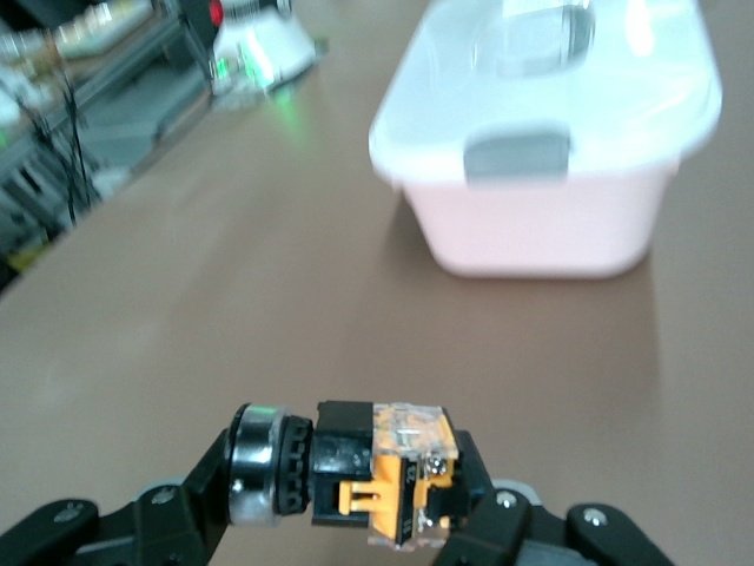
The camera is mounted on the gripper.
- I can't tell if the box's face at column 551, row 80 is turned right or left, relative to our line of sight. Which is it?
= Left.
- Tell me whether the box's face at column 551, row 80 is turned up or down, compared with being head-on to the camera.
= Up.
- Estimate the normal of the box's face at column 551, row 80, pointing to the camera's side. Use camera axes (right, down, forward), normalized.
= (-0.31, -0.61, -0.73)
